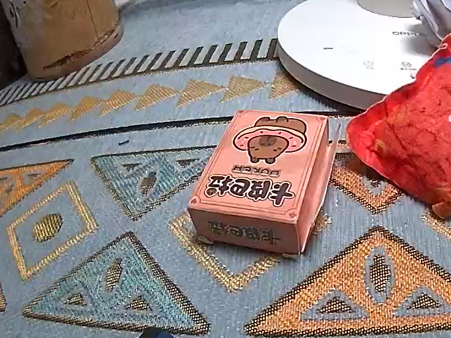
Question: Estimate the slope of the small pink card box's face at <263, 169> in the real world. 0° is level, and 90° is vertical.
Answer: 1 degree

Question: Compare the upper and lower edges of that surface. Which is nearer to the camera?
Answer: Lower

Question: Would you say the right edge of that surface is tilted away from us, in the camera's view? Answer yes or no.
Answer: No

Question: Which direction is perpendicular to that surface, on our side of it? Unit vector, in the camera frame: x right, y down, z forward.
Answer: (-0.21, -0.69, -0.69)

